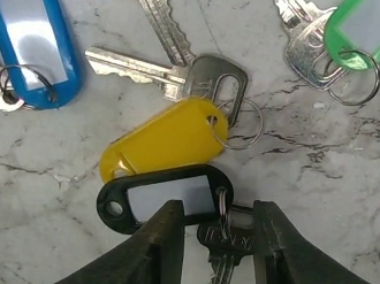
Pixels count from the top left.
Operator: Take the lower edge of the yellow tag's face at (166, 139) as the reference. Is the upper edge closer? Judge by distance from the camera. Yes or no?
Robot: Yes
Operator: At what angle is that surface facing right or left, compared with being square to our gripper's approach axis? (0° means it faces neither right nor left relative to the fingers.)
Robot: 6 degrees left
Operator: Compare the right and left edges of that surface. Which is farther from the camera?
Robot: Left
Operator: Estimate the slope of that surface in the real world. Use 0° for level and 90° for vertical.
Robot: 4 degrees
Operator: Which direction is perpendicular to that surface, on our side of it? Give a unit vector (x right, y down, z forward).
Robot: (-0.18, 0.27, -0.95)
